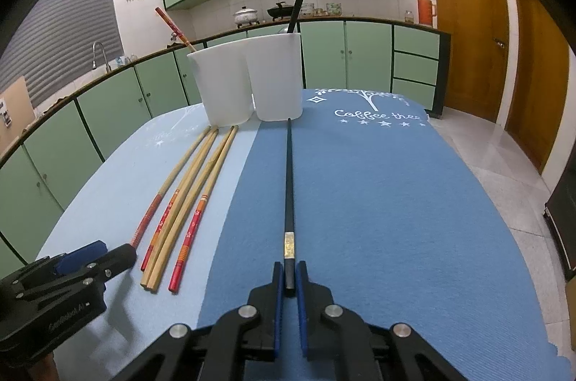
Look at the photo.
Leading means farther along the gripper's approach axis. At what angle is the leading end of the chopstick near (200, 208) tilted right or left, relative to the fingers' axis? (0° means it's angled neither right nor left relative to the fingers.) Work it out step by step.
Ends: upper (237, 126); lower (172, 292)
Axis, lower to upper (right, down, forward): (0.01, -0.64, 0.77)
Fingers: (0.00, -0.15, 0.99)
Result: 0°.
